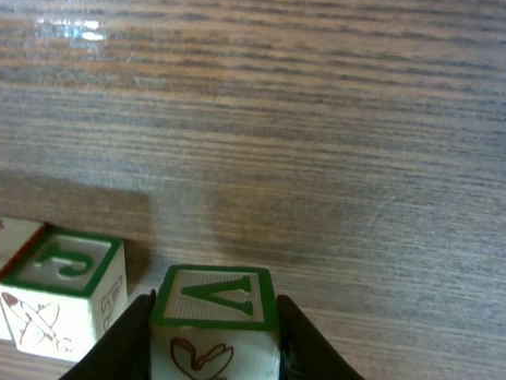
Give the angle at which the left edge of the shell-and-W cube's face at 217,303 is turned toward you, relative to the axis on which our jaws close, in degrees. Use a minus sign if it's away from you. 1
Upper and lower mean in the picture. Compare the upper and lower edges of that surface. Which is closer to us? The lower edge
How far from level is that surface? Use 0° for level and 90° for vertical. 77 deg
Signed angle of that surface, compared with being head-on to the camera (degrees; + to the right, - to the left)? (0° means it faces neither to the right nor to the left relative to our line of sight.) 3
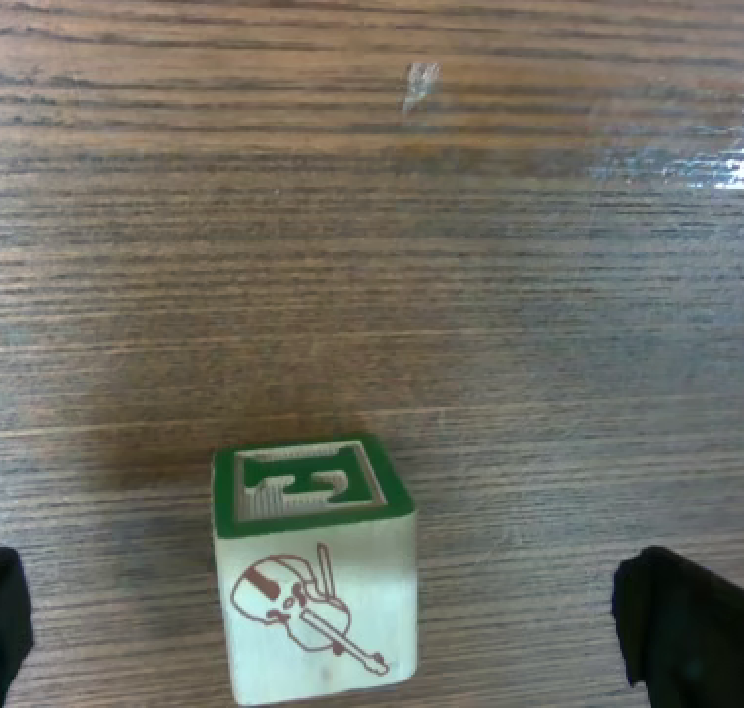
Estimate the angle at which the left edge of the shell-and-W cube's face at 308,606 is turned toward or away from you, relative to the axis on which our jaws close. 10 deg toward me
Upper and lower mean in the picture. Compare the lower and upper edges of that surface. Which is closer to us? The upper edge
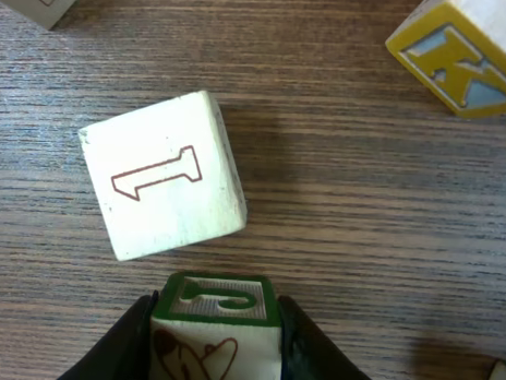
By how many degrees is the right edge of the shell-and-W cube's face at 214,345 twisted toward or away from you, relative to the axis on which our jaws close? 0 deg
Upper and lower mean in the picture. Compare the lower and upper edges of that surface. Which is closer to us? The upper edge
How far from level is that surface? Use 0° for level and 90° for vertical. 5 deg
